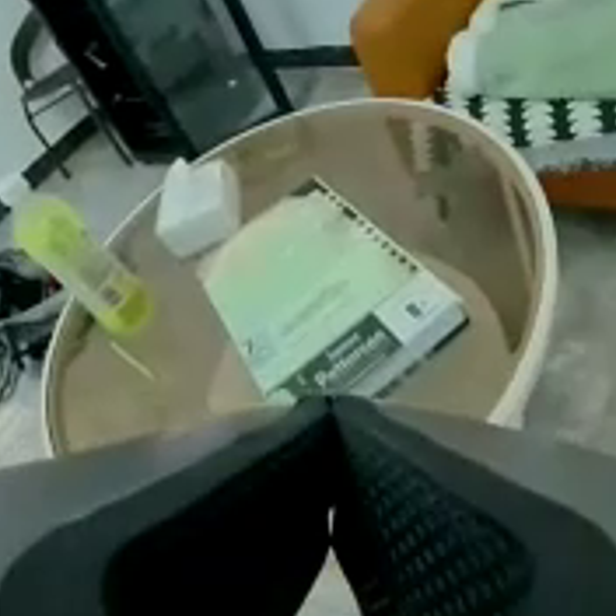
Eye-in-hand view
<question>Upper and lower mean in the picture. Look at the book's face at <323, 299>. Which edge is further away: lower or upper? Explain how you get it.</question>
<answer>Normal (right, down, forward): (-0.41, -0.55, -0.73)
Result: the upper edge</answer>
